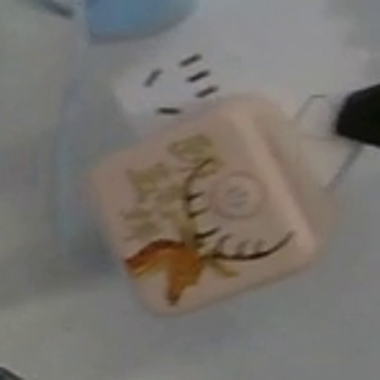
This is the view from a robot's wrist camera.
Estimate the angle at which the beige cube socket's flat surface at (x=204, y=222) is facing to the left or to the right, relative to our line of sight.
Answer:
10° to the left
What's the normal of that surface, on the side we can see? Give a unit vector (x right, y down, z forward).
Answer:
[-0.18, 0.08, -0.98]
